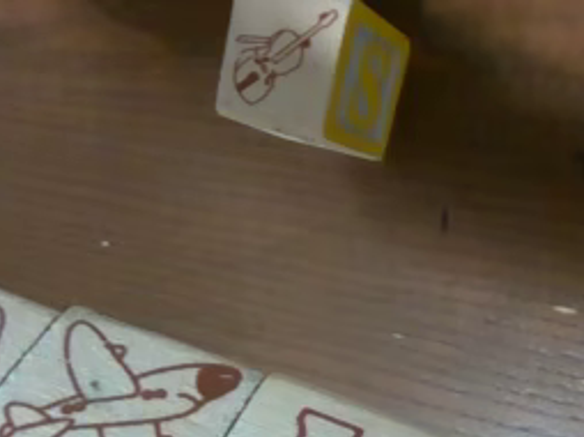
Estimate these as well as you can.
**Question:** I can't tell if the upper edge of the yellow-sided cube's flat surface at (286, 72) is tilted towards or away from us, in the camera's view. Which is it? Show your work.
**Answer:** Normal (right, down, forward): x=-0.56, y=-0.10, z=-0.82
Result: away from us

